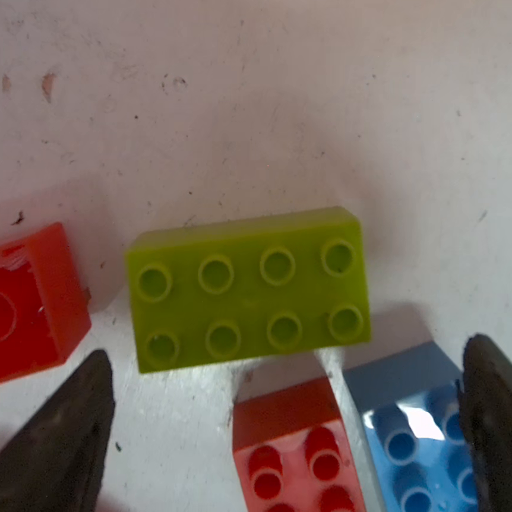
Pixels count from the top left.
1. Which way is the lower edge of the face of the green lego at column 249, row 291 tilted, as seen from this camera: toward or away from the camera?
away
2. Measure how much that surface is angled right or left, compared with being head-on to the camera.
2° right
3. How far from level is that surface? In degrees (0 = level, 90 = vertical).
0°
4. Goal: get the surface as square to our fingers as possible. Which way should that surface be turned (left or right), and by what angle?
turn it 2° left
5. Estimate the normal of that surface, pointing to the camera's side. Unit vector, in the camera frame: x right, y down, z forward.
[0.05, 0.28, -0.96]
